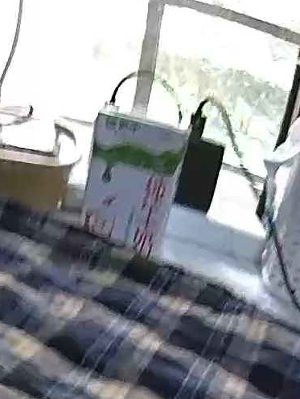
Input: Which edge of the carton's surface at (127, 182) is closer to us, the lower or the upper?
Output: upper
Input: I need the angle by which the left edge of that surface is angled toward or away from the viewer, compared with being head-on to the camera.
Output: 16 degrees away
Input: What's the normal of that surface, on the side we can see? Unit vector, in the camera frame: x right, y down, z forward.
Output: x=-0.23, y=0.19, z=-0.95
